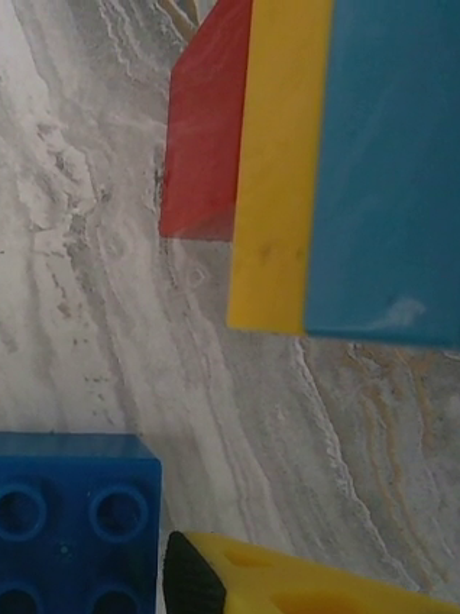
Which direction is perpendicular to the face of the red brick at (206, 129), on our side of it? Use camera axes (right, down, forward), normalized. [-0.93, 0.00, -0.36]
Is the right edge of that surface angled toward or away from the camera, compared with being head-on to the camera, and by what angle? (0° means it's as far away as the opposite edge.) 72 deg toward
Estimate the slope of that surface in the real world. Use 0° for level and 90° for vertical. 90 deg
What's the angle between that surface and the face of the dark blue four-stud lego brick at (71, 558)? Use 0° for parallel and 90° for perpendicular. 89 deg
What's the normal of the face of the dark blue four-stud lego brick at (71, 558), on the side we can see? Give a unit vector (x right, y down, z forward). [0.34, -0.02, -0.94]
